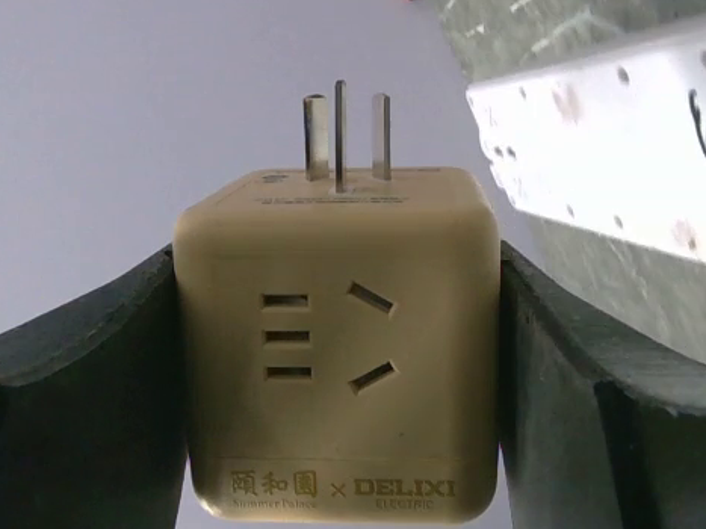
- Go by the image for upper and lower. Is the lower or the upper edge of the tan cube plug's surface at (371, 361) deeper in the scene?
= lower
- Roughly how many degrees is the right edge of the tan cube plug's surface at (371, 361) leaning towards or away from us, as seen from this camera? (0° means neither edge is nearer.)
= 5° towards
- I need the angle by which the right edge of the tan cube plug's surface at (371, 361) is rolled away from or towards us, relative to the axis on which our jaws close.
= 4° towards
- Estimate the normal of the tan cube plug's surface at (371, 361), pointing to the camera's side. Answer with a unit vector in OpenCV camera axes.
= (-0.11, 0.28, -0.95)
